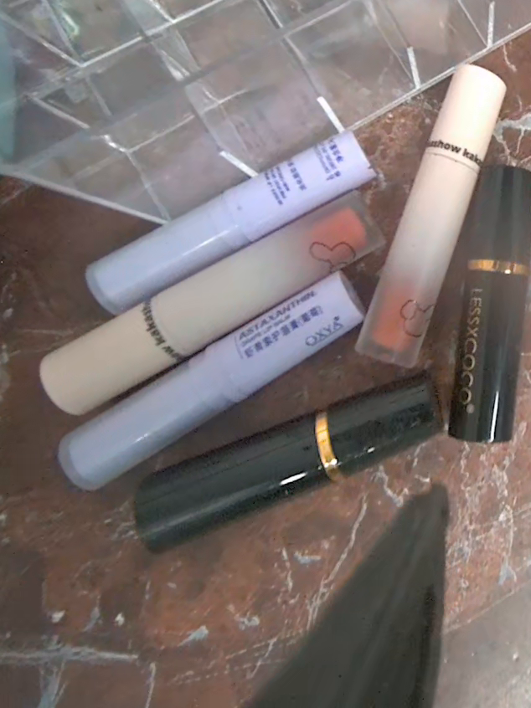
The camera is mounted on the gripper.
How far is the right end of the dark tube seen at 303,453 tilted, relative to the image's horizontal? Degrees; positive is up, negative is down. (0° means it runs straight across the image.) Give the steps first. Ends: right 435,396; left 135,526
Result: 24
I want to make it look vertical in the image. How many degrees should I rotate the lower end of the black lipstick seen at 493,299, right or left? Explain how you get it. Ends: lower 481,442; upper 503,166
Result: Turn it right by 5 deg.
